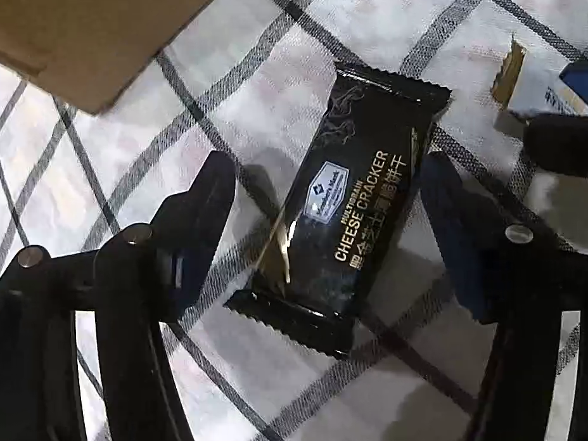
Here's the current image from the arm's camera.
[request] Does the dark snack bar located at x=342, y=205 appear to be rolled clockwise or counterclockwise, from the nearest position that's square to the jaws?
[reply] clockwise
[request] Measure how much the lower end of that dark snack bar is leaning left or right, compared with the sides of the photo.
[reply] left by 21 degrees
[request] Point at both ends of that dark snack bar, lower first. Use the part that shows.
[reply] x=287, y=338 and x=391, y=68
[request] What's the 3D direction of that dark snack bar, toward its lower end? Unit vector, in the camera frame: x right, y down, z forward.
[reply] [-0.37, 0.93, 0.03]
